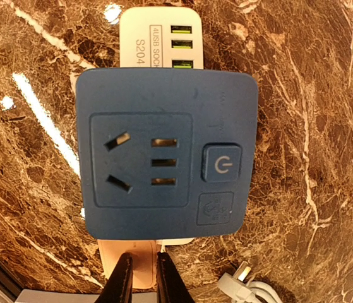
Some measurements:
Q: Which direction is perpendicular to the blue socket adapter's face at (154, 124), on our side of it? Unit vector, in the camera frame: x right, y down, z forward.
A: x=0.15, y=0.23, z=-0.96
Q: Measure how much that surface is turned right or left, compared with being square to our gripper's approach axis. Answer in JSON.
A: {"direction": "right", "degrees": 1}
